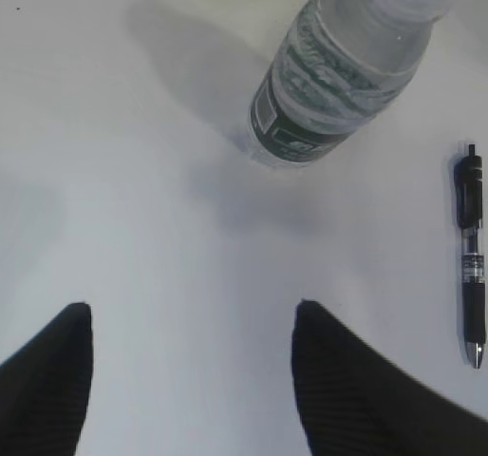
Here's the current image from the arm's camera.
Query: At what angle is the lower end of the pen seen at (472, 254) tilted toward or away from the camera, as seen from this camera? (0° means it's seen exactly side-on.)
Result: 4° toward the camera
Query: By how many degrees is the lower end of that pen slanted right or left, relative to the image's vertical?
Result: 2° right
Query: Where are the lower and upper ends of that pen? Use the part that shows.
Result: (475, 368) and (468, 145)
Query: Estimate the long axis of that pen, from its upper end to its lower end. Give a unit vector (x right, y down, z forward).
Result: (-0.03, 0.99, -0.11)
